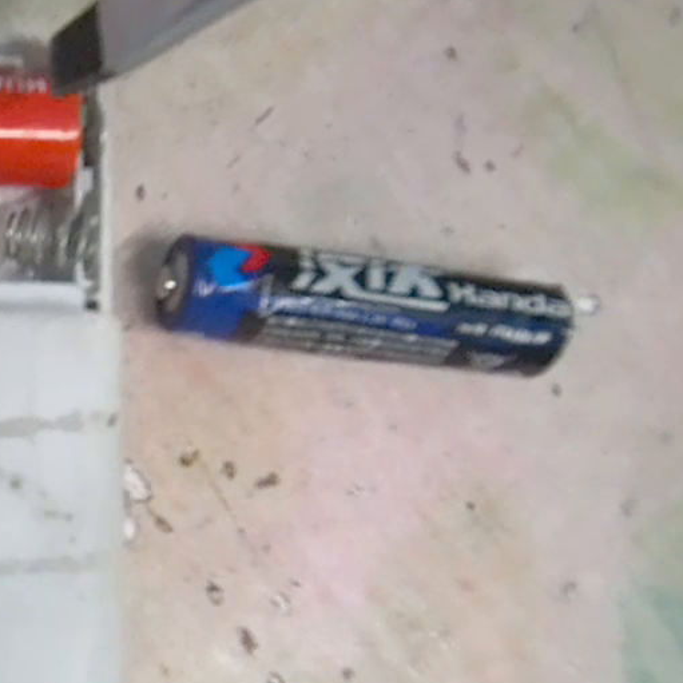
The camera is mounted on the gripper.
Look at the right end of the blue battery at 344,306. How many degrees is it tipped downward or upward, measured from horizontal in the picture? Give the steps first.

Ends: right 569,337; left 156,281
Result: 8° downward.

